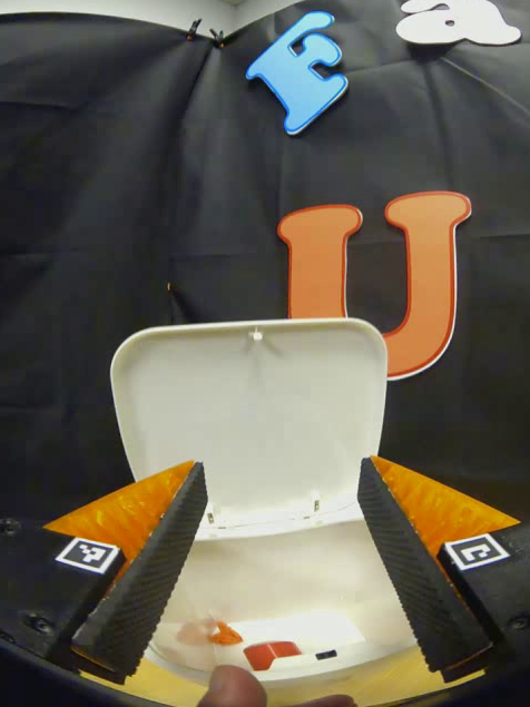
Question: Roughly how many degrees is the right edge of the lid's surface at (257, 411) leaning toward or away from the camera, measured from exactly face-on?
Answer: away by 14°

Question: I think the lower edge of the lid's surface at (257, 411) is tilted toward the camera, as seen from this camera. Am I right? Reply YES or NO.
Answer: NO

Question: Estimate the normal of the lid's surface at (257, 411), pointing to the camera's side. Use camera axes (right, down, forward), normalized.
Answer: x=0.23, y=0.30, z=-0.93

